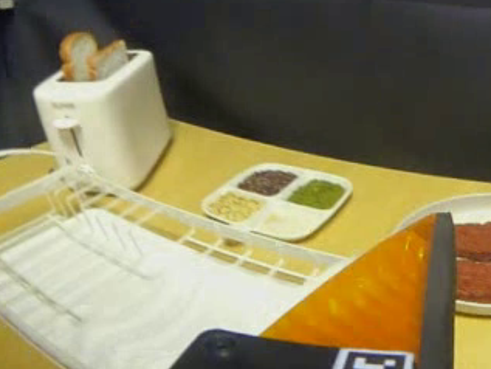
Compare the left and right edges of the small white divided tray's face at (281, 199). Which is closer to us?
Right
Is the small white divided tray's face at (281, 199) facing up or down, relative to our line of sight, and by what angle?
59 degrees up
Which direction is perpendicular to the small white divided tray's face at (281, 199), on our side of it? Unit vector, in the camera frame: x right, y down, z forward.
x=-0.15, y=-0.87, z=-0.47
